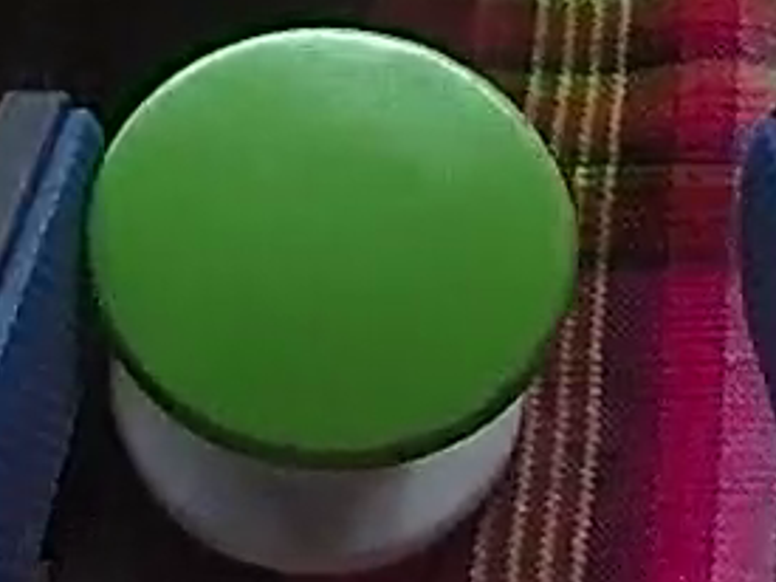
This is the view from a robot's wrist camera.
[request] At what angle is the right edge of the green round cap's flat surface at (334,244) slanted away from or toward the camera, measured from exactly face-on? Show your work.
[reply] Normal (right, down, forward): [-0.01, -0.31, -0.95]
Result: 2 deg toward.
